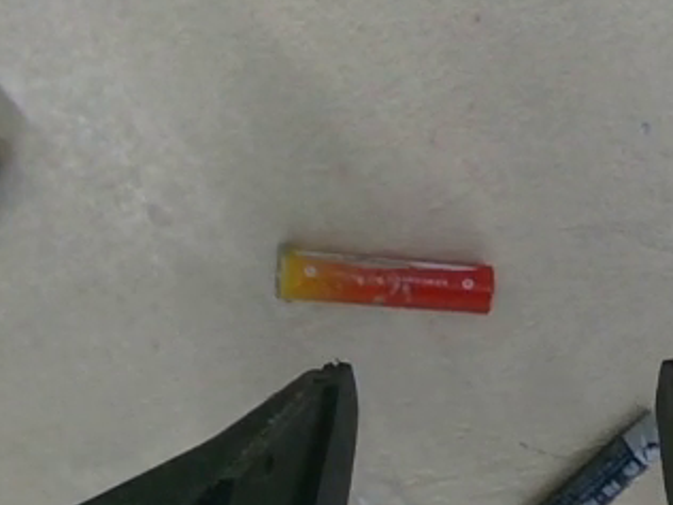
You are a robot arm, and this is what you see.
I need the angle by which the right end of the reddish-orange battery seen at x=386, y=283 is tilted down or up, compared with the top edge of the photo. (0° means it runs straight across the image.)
Down by 5°
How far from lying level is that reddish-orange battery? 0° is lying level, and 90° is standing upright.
2°
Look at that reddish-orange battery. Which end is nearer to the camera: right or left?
Left
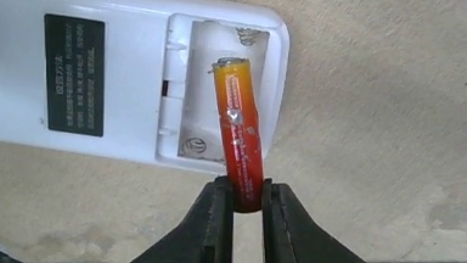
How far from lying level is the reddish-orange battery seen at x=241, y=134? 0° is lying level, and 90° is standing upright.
18°
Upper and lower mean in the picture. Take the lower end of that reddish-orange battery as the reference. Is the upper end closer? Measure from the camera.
Yes
